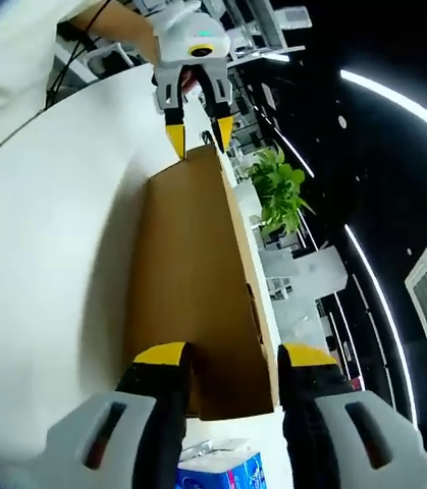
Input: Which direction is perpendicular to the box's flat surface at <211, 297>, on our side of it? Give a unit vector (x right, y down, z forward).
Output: (-0.46, -0.56, -0.69)
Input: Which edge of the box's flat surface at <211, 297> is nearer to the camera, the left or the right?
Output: right
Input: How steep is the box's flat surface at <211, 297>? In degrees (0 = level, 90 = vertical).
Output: 88°
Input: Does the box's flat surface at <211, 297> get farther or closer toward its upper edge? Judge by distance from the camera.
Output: farther
